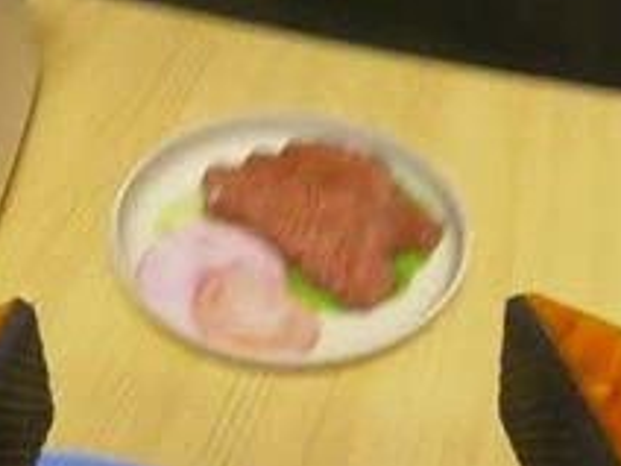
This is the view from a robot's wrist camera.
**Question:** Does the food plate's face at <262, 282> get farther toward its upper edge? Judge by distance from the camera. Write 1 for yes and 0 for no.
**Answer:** 1

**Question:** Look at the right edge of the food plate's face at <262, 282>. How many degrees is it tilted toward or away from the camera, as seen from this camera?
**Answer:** 2° away

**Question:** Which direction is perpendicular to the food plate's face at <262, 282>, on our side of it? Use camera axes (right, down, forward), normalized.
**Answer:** x=0.06, y=-0.54, z=-0.84

